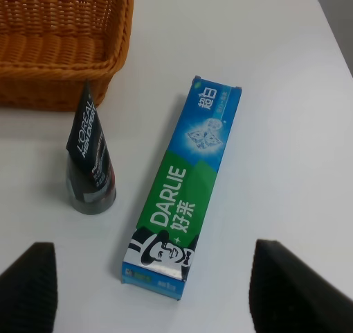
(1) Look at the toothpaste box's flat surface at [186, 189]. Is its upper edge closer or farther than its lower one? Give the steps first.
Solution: Normal (right, down, forward): x=0.06, y=-0.58, z=-0.81
Result: farther
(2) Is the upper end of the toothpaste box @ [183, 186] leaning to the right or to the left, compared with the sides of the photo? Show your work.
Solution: Ends: upper [217, 81]; lower [150, 291]
Result: right
